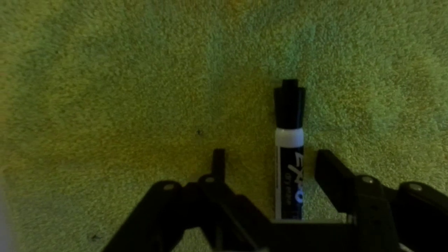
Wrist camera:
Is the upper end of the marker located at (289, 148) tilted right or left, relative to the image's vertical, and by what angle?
1 degree left
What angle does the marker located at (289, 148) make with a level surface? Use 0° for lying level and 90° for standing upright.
4 degrees
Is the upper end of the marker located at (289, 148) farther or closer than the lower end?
closer
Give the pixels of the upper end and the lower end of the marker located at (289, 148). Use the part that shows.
(288, 79) and (290, 220)
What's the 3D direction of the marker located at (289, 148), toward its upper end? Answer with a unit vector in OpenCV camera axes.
(-0.05, -0.99, -0.14)
